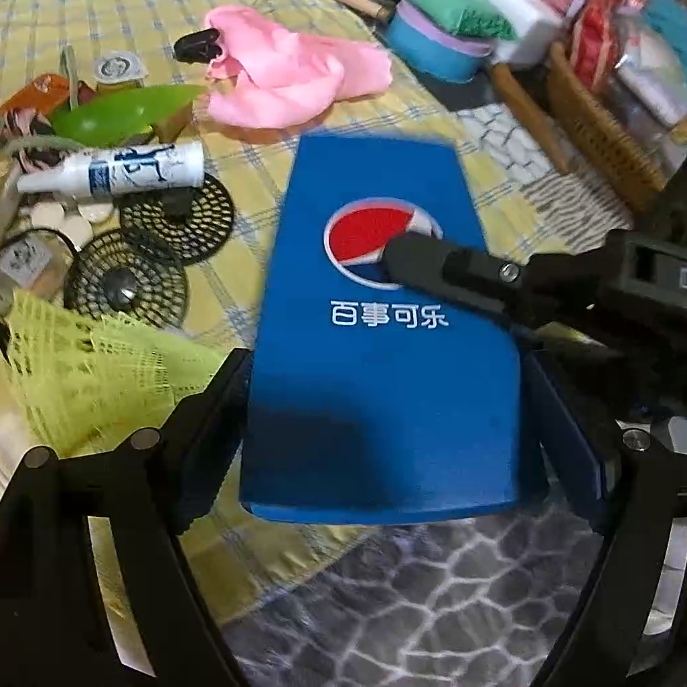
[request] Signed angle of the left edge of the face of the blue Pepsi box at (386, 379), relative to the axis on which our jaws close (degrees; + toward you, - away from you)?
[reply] 3
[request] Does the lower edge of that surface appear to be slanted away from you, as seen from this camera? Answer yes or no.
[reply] no
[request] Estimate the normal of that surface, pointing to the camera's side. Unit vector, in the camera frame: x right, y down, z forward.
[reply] (-0.03, -0.48, -0.87)
